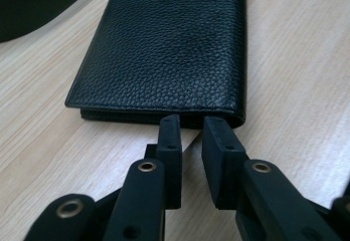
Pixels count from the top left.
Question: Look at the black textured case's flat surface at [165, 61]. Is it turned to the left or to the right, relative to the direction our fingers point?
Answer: Left.

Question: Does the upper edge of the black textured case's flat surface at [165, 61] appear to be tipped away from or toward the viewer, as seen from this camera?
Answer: Away.

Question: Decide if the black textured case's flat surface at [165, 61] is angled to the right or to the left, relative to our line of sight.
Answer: Left.

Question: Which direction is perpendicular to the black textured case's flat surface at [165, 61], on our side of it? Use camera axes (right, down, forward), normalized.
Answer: (-0.18, -0.43, -0.88)

